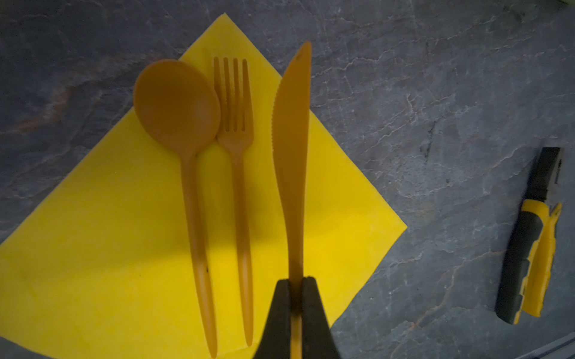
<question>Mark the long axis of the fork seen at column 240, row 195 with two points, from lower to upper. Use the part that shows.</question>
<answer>column 249, row 345 and column 232, row 58</answer>
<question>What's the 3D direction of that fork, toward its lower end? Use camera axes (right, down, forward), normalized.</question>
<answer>(0.03, 0.99, 0.16)</answer>
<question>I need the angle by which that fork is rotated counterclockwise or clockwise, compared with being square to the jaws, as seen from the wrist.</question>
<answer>Counterclockwise by 1 deg.</answer>
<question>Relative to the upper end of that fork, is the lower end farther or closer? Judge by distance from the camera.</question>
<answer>Farther.</answer>
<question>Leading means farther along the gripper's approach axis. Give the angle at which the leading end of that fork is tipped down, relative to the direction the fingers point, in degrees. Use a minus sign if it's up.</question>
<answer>-72</answer>
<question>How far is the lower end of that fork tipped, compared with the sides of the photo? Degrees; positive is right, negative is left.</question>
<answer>3</answer>
